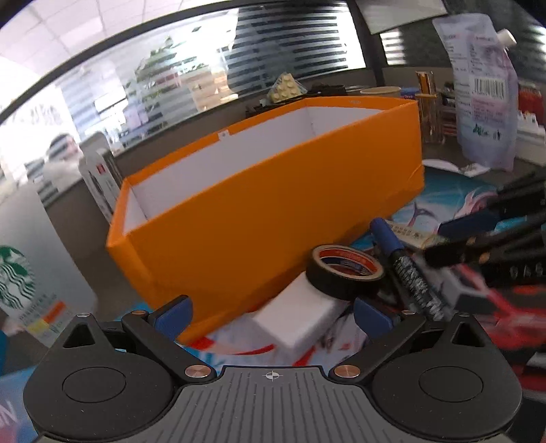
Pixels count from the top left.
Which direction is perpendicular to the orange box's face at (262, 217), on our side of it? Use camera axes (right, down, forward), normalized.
(0.45, 0.33, -0.83)
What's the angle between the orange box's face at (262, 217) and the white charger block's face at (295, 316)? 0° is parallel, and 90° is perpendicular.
80 degrees
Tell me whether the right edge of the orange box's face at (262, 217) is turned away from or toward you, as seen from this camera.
away from me
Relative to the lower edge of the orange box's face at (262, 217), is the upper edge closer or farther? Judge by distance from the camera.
closer
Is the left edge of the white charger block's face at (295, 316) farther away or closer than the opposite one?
farther away
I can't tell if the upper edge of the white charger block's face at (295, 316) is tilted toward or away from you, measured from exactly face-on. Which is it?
away from me
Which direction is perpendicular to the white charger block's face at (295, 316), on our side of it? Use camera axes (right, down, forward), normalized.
(-0.23, -0.75, -0.63)
